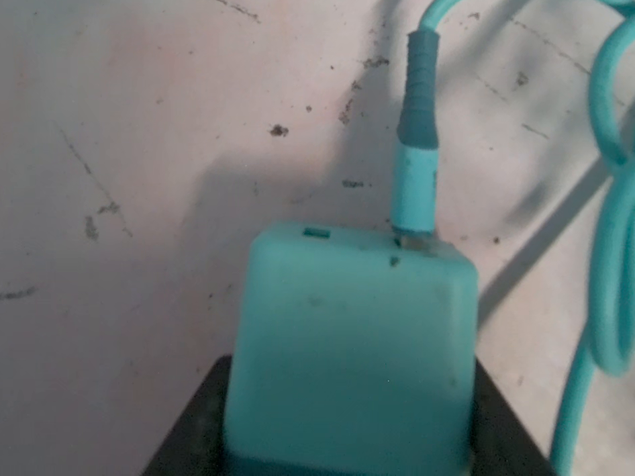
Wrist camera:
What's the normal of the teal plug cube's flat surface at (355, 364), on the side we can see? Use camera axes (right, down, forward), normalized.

x=-0.11, y=0.12, z=-0.99

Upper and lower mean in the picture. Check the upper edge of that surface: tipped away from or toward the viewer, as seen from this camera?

toward

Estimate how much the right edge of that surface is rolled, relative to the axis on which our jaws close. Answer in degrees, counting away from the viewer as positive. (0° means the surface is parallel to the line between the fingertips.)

-4

